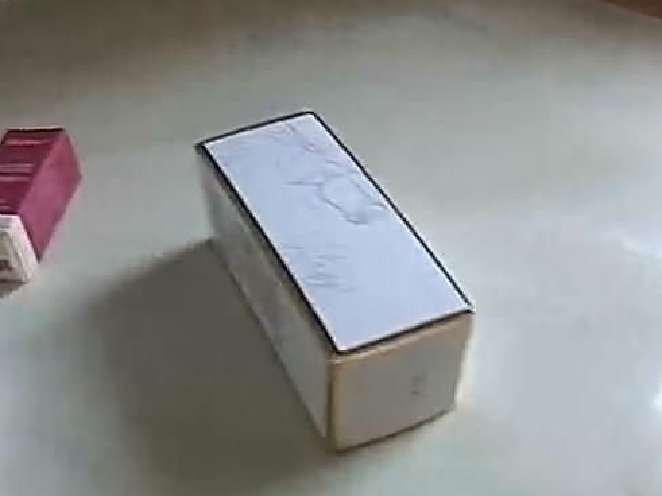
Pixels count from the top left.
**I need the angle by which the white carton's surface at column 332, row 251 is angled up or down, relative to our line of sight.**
45 degrees up

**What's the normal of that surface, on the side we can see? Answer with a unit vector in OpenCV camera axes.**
(0.01, -0.71, -0.70)

